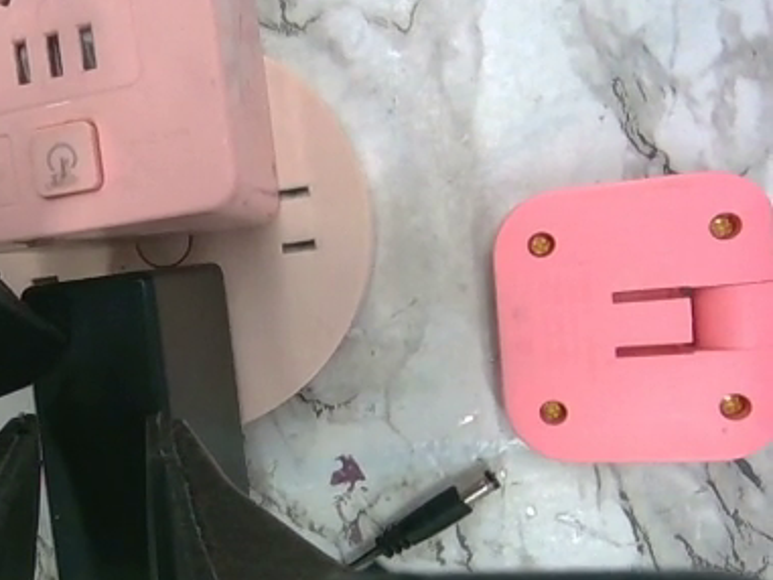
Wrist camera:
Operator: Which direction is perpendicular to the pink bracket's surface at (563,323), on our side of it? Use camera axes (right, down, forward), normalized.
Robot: [-0.07, 0.05, -1.00]
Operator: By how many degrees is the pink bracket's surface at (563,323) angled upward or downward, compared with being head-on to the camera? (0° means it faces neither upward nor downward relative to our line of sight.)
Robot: down by 5°
